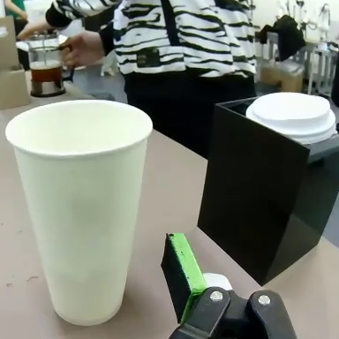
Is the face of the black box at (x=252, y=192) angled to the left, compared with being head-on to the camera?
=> yes
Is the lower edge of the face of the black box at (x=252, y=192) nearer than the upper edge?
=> no
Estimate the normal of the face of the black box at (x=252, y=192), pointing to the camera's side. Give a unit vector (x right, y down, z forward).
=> x=-0.81, y=0.24, z=-0.54
